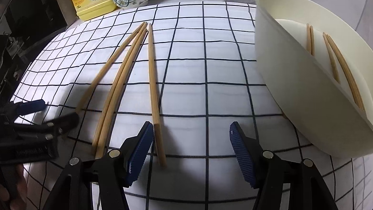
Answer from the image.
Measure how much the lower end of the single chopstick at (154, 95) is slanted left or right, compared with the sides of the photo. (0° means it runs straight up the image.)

right by 5 degrees

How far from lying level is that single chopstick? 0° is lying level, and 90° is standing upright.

0 degrees

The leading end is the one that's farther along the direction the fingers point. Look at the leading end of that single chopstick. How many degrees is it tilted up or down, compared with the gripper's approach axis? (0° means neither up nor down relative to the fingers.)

up by 39 degrees

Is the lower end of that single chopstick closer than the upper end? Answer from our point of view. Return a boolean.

true

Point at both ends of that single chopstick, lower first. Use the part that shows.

(163, 167) and (151, 23)

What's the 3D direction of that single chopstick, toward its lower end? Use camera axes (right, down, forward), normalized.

x=0.20, y=0.84, z=-0.51

